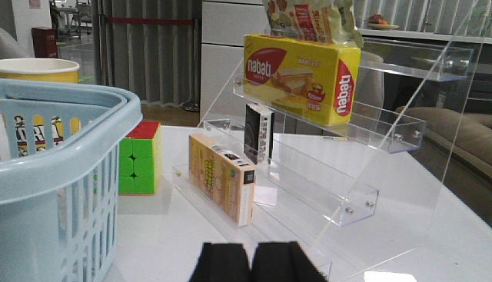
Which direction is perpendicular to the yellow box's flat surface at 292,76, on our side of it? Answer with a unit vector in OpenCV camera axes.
(-0.83, 0.15, -0.53)
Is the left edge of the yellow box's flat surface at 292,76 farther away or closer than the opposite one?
farther away
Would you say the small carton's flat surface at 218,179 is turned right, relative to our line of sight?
no
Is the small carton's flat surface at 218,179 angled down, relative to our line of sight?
yes
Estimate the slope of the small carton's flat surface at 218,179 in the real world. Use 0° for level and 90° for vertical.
90°
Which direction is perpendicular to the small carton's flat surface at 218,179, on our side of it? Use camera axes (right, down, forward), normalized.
(-0.84, 0.11, -0.54)
